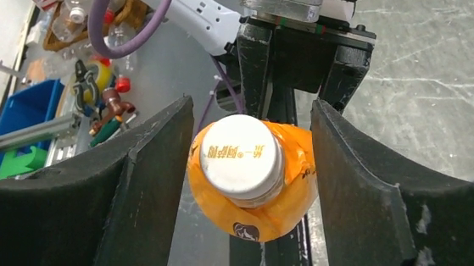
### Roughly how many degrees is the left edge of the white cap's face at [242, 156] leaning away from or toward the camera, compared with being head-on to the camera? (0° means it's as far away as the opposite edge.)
12° away

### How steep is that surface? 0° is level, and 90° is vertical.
20°

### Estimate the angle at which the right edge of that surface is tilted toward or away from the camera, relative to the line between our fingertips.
8° toward

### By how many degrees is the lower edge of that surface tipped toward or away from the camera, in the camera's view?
6° toward

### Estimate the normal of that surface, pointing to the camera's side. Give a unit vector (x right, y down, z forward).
(-0.21, -0.16, -0.96)

